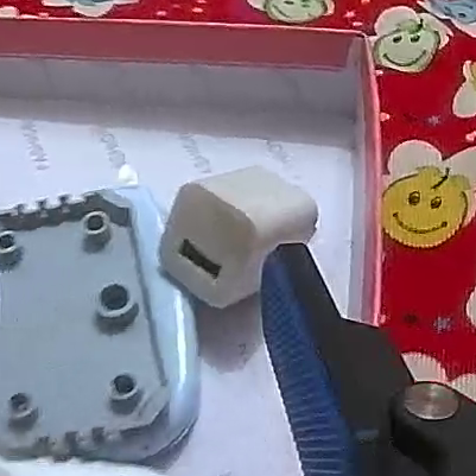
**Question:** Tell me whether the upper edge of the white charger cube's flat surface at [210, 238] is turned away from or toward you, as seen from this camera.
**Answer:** toward me

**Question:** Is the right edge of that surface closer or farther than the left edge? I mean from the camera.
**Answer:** closer

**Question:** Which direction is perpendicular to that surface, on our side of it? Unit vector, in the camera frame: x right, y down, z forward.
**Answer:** x=-0.45, y=0.22, z=-0.87

